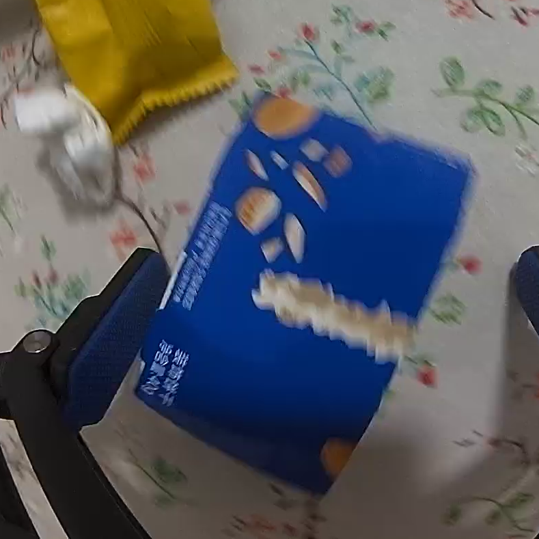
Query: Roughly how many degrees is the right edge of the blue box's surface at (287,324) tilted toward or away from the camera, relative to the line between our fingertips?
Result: Toward by 3°
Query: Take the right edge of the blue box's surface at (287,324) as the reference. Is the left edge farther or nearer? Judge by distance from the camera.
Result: Farther
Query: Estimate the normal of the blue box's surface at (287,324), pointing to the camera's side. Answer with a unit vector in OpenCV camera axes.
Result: [-0.22, 0.01, -0.97]
